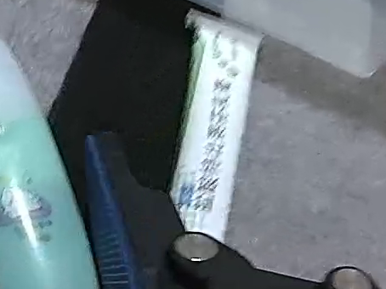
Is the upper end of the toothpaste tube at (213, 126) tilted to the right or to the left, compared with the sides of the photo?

Right

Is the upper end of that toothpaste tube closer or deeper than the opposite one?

Deeper

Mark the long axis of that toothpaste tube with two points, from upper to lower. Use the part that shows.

(229, 14) and (191, 236)

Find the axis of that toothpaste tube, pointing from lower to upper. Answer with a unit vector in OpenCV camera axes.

x=0.16, y=-0.84, z=0.52

